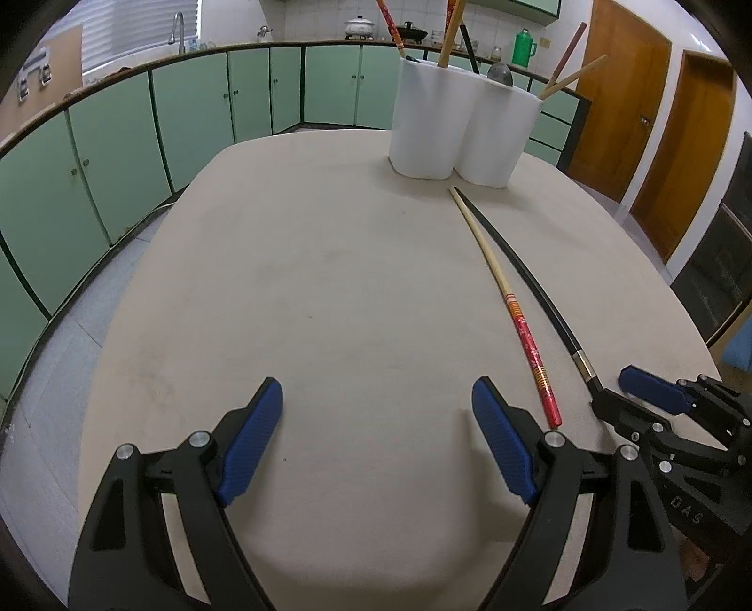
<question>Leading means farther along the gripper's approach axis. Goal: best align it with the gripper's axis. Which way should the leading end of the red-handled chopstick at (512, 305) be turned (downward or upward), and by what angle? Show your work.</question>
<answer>Ends: upper (452, 188); lower (556, 429)
Axis, lower to upper (right, down, forward): [-0.06, -0.76, 0.65]
Fingers: [0.00, -0.25, 0.97]
Result: turn it down by 35°</answer>
